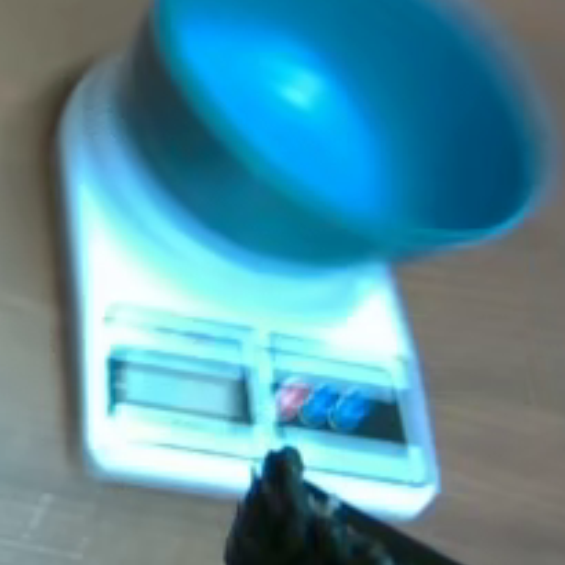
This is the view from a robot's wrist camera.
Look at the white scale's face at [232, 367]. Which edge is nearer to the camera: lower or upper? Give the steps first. Normal (right, down, forward): x=0.61, y=-0.37, z=-0.70
Result: Lower.
